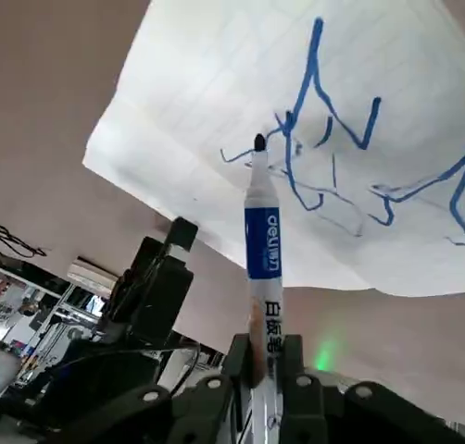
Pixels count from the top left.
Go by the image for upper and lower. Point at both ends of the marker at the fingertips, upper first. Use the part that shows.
x=259, y=134 and x=273, y=443
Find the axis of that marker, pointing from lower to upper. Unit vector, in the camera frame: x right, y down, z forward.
(-0.05, -1.00, -0.05)
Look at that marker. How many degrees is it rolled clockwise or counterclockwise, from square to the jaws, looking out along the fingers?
Counterclockwise by 2°
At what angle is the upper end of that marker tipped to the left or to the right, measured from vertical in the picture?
To the left by 3°
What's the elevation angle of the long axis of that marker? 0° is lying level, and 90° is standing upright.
52°
